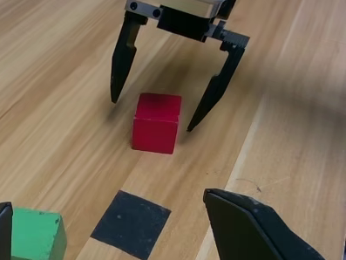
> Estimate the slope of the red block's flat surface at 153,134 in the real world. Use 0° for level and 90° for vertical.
85°
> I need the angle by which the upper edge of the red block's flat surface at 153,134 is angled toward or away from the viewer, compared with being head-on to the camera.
toward by 37°
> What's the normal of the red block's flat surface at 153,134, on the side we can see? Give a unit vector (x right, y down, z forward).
x=-0.09, y=0.59, z=-0.80
